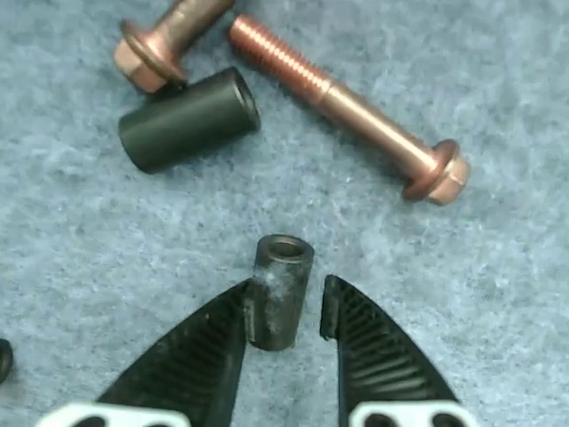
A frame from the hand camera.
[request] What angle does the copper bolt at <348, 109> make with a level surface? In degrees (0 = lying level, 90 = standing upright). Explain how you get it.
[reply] Ends: right <461, 191>; left <232, 24>
Axis, left to right (right, down, forward): [0.82, 0.56, 0.10]
Up: [-0.03, 0.39, -0.92]
Result: 6 degrees
